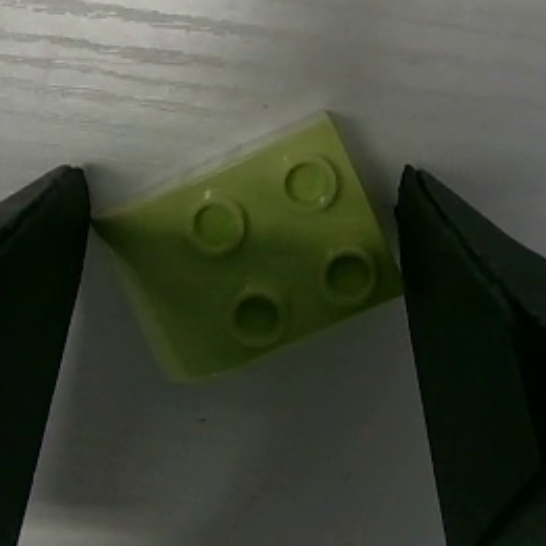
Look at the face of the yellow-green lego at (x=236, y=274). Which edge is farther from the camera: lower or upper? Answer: The lower edge.
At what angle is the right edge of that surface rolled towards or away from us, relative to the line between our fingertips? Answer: 3 deg towards us.
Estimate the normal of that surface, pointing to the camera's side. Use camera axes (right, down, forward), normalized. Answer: (-0.06, 0.19, -0.98)
